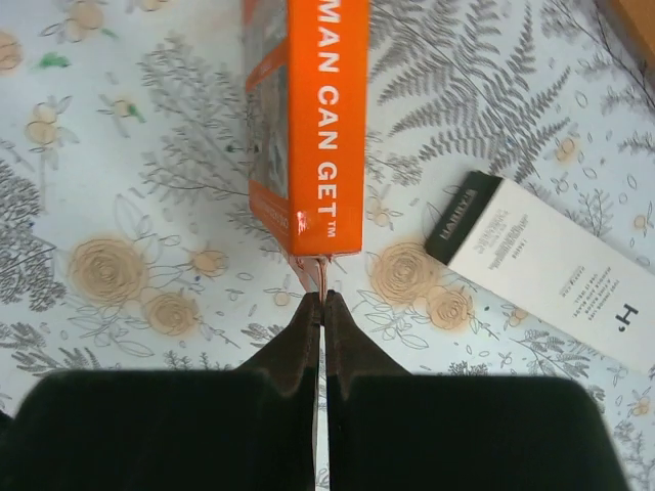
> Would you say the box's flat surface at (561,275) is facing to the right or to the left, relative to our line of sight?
Right
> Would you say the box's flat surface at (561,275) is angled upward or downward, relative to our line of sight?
Down
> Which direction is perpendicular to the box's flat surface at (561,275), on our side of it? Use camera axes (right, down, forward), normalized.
x=0.14, y=0.27, z=-0.95
